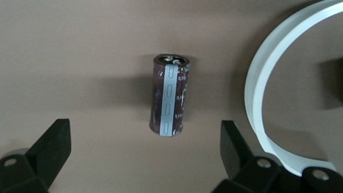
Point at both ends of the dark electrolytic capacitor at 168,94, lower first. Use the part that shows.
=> 166,135 and 171,54
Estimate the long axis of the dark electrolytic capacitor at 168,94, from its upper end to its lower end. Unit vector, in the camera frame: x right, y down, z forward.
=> (-0.06, 0.90, 0.43)
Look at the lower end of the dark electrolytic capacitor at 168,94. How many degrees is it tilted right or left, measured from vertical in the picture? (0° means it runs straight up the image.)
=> left by 4°
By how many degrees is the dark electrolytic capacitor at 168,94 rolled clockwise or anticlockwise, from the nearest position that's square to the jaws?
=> clockwise by 4°
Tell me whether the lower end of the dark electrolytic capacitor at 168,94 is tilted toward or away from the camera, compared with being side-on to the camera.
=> away from the camera
